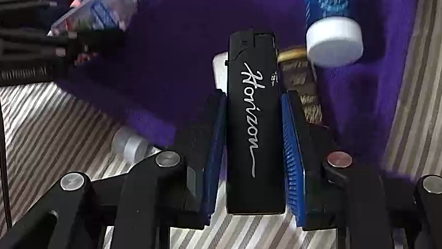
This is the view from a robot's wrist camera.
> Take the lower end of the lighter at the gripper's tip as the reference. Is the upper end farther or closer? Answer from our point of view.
Farther.
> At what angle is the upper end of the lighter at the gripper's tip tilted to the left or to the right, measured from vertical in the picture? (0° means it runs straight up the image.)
Left by 2 degrees.
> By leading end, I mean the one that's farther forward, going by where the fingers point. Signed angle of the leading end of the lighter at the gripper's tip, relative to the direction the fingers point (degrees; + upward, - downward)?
40
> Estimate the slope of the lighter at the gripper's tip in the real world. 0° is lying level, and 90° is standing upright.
3 degrees.
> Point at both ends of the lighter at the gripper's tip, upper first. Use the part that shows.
(251, 30) and (257, 216)
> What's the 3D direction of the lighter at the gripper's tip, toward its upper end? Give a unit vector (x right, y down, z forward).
x=0.02, y=-0.96, z=0.28
